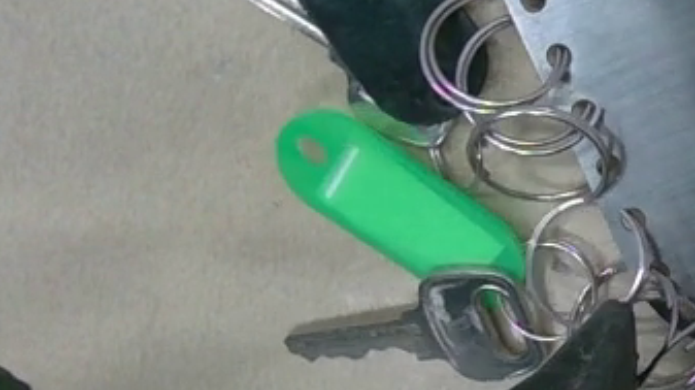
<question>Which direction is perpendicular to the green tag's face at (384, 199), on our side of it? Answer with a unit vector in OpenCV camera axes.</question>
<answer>(-0.44, 0.21, -0.87)</answer>
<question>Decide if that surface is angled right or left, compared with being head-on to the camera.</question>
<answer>left</answer>
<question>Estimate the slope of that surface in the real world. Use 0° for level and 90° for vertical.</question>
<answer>4 degrees</answer>
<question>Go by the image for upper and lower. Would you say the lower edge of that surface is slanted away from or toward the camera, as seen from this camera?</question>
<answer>away</answer>
